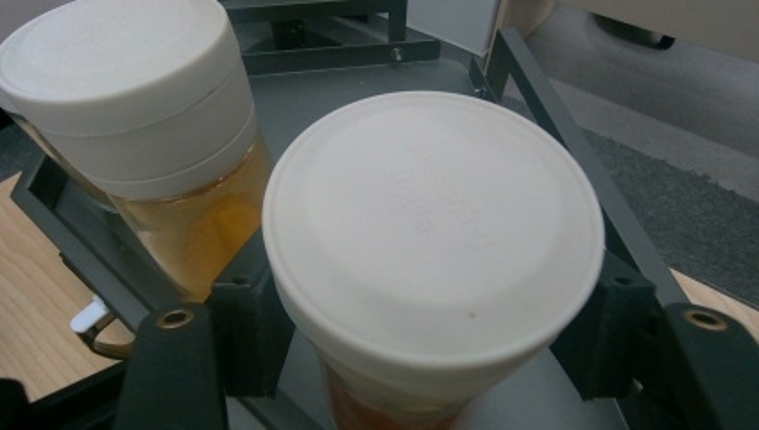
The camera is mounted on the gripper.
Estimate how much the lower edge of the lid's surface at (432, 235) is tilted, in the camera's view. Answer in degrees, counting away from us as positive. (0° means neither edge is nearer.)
-33
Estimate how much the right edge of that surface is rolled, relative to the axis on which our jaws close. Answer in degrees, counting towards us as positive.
0
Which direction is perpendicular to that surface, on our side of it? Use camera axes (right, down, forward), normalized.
(0.00, -0.58, -0.82)
